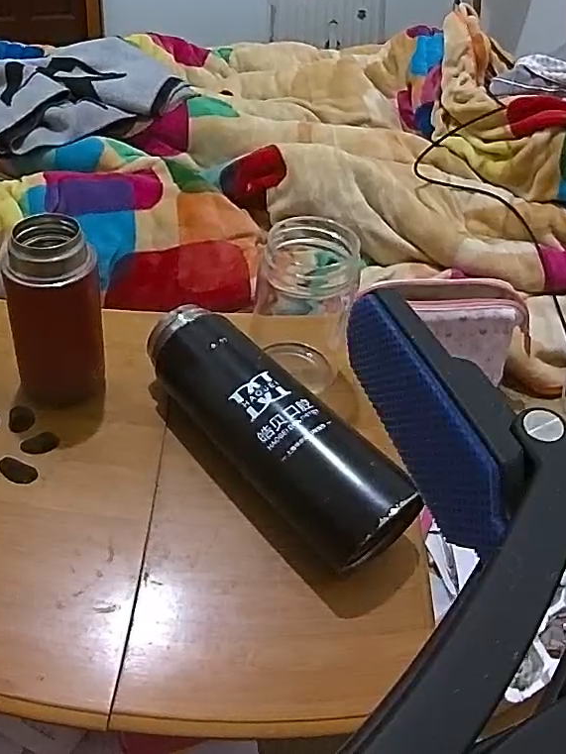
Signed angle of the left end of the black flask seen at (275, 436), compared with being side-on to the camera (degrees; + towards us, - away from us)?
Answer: -27
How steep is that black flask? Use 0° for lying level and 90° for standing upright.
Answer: 2°.
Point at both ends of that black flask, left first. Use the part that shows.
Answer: (159, 322) and (391, 544)
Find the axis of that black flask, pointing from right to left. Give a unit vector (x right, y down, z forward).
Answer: (-0.66, -0.58, 0.48)
